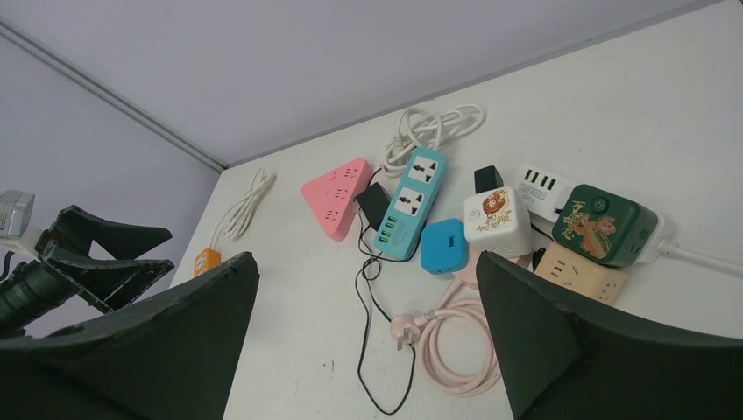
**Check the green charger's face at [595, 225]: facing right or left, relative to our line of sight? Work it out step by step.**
Normal (right, down, forward): [-0.77, -0.18, -0.61]
Result: Left

